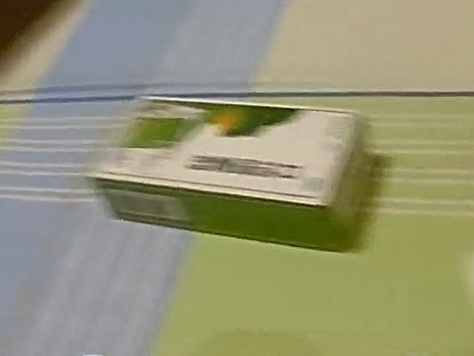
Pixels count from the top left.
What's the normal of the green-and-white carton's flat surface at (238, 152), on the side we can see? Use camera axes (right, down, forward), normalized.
[-0.27, -0.65, -0.71]

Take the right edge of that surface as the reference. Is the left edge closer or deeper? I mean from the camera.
Deeper.

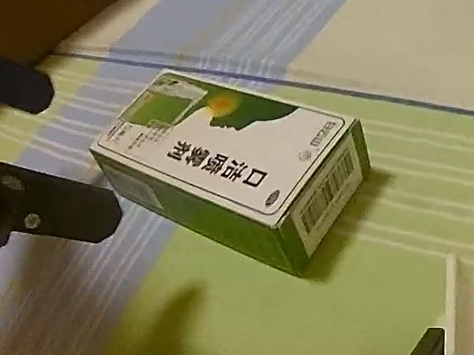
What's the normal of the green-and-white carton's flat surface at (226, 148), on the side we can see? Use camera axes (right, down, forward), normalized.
[-0.34, -0.65, -0.68]

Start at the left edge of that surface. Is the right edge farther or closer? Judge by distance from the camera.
Closer.

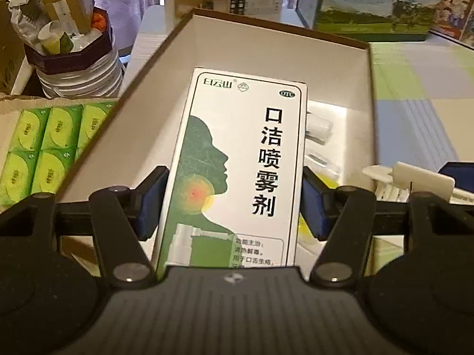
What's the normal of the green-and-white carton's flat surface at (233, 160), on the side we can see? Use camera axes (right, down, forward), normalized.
[0.09, -0.28, -0.96]

